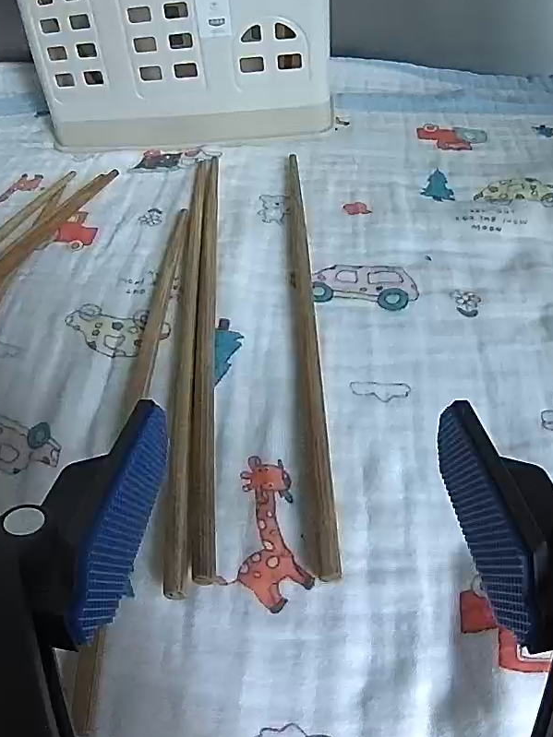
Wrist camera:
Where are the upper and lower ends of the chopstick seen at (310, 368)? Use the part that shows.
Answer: (289, 154) and (330, 581)
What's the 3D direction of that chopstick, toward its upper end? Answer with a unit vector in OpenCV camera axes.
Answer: (-0.03, -0.78, 0.62)
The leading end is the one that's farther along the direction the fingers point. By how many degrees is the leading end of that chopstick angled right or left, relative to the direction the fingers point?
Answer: Left by 4 degrees
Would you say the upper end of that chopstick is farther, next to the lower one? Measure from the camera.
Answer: Yes
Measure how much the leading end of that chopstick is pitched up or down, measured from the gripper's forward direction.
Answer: Up by 27 degrees
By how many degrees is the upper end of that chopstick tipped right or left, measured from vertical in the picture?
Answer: Left by 5 degrees
